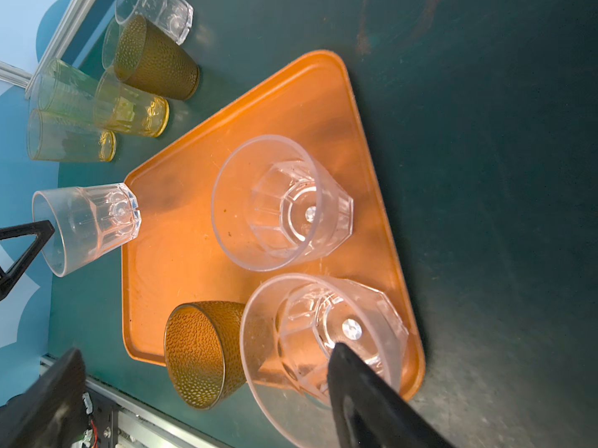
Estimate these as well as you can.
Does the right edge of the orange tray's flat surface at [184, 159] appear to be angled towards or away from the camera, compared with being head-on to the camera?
towards
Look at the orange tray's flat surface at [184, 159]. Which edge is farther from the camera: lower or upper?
upper
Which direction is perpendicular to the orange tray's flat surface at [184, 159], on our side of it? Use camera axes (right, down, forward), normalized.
(-0.46, -0.07, -0.88)
